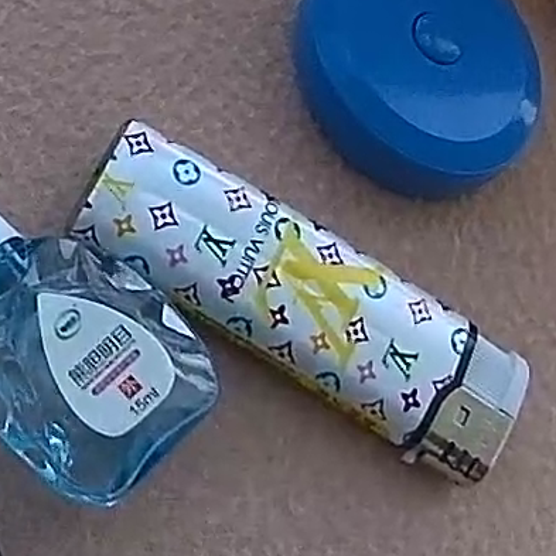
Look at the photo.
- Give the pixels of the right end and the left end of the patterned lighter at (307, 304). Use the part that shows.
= (508, 441) and (95, 173)
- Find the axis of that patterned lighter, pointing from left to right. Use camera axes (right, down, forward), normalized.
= (0.85, 0.51, 0.15)
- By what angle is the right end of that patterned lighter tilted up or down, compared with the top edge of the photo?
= 33° down
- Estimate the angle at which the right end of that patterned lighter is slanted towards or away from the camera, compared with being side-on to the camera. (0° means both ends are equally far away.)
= 12° away
